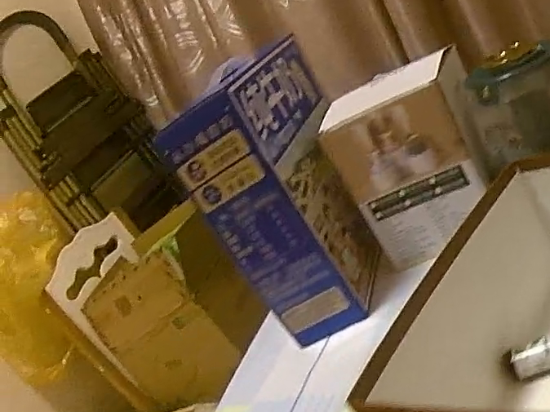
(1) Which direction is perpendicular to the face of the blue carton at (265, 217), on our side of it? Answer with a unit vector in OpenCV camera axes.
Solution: (-0.22, 0.44, -0.87)
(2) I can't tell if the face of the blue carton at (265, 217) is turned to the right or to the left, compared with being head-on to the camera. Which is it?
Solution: left
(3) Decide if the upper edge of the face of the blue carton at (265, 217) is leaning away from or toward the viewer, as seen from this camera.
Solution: toward
